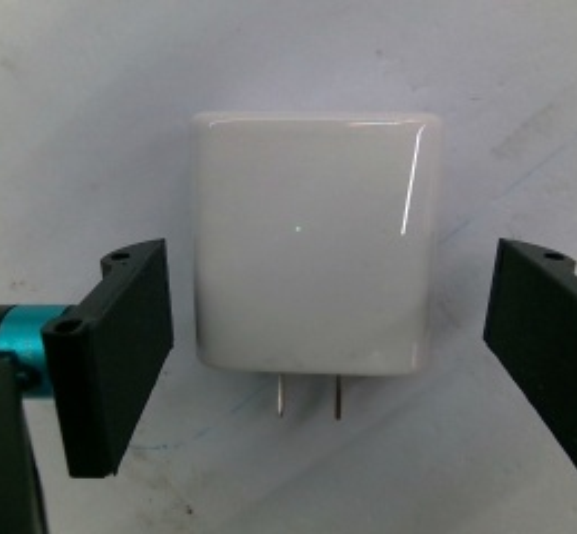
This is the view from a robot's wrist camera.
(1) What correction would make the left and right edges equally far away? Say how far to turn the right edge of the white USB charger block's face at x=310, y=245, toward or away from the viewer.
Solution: turn it 2 deg away from the viewer
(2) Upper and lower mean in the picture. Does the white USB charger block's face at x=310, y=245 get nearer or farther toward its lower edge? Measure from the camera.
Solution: farther
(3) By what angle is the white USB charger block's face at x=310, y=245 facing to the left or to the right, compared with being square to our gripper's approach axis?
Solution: 5 deg left
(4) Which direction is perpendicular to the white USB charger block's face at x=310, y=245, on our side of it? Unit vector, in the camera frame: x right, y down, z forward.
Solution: x=-0.08, y=0.19, z=-0.98
